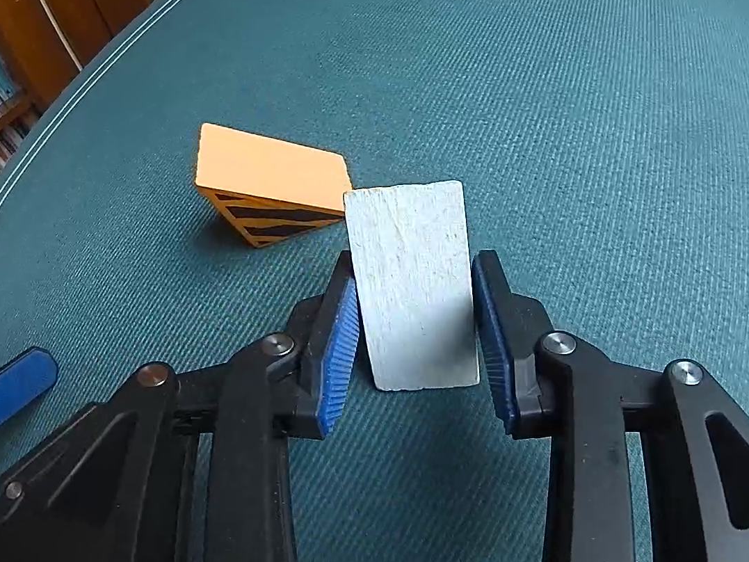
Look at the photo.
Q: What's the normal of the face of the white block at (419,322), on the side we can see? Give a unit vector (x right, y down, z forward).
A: [-0.15, 0.41, -0.90]
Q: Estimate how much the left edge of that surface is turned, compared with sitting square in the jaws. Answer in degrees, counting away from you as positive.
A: 3
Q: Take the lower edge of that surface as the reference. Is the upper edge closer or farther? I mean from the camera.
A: Closer
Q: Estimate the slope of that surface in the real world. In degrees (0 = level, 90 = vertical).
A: 47 degrees
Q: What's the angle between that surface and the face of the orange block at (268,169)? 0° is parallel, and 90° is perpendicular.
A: 68 degrees
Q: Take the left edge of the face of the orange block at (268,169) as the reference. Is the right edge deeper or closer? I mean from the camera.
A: Deeper
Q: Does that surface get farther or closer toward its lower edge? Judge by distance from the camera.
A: Closer
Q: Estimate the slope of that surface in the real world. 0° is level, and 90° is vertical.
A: 45 degrees
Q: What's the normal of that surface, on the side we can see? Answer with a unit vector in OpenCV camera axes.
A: [0.50, -0.48, -0.72]
